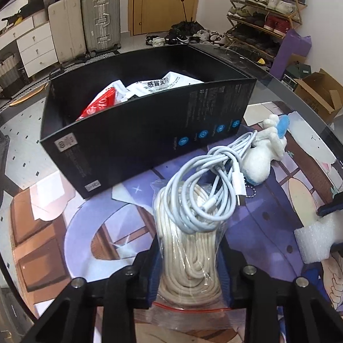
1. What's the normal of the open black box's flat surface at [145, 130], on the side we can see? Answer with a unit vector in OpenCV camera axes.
(0.49, 0.71, -0.51)
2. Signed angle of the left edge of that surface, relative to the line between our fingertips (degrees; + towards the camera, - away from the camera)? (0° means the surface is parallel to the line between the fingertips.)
32
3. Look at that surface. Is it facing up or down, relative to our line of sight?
Down.
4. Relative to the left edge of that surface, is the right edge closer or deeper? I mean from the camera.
Deeper.
